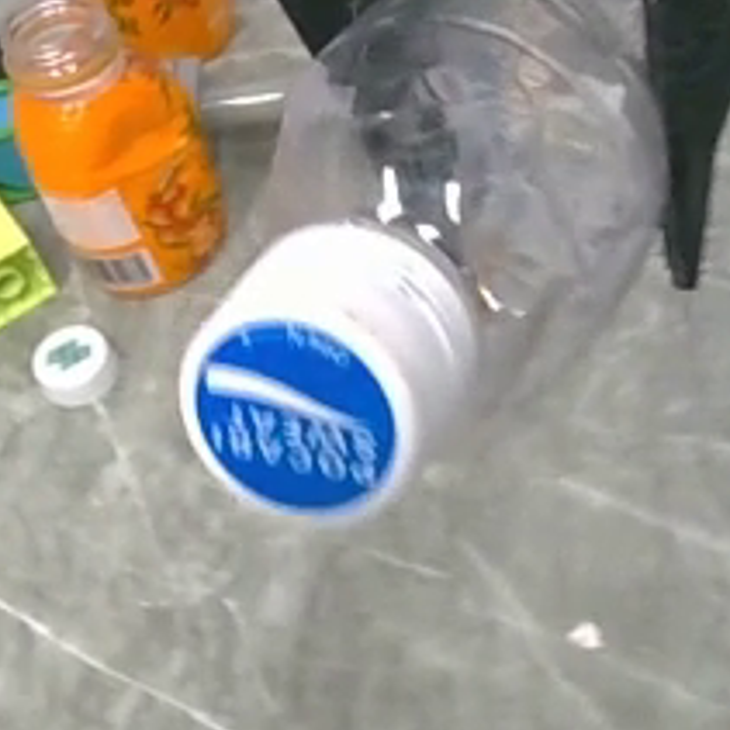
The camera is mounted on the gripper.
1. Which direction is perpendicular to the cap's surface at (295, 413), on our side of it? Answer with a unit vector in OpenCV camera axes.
x=-0.37, y=0.48, z=-0.79
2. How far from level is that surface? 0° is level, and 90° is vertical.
65°
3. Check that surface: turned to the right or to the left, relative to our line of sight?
To the left
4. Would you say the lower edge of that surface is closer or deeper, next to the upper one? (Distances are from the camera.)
Deeper
